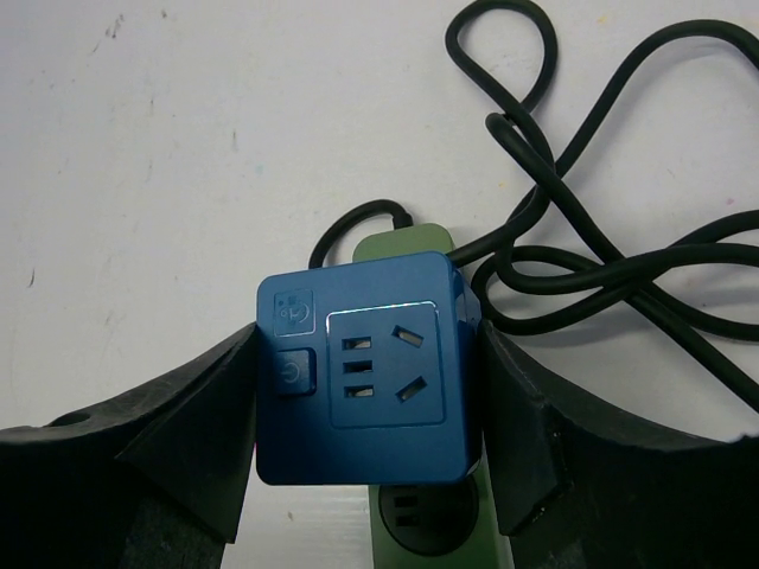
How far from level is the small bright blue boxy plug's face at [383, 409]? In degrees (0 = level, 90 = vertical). 4°
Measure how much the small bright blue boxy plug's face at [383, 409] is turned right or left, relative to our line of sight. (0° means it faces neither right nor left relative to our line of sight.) Left by 19°
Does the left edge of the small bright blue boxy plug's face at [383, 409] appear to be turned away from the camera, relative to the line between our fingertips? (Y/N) Y
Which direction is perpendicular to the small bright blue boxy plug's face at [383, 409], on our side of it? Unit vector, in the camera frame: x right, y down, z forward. x=-0.34, y=-0.24, z=-0.91
